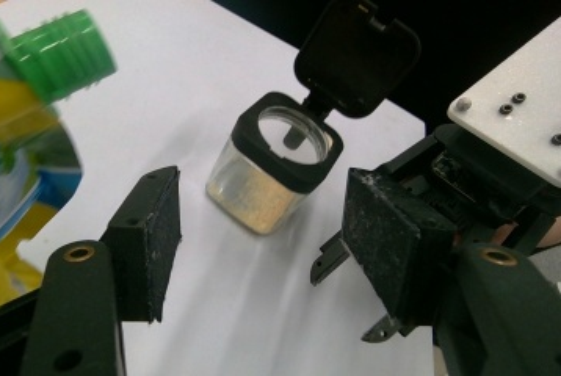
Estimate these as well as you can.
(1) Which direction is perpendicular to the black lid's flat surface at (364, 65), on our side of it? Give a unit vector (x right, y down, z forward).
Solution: (-0.43, 0.43, -0.79)
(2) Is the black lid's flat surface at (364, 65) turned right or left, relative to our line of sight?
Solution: left
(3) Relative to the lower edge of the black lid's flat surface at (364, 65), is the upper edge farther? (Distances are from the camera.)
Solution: no
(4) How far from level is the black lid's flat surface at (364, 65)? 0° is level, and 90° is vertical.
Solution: 83°
